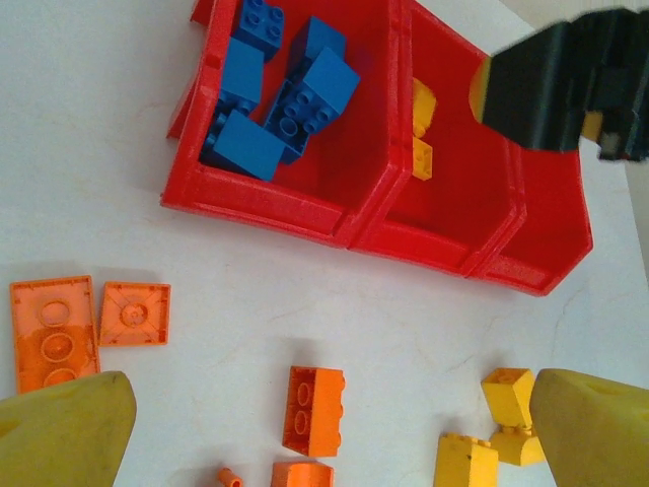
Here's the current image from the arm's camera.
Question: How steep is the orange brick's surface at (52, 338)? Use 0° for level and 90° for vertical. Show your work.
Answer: Normal (right, down, forward): x=0.56, y=-0.23, z=-0.80
Up: x=0.55, y=-0.21, z=-0.81
Result: 1 deg

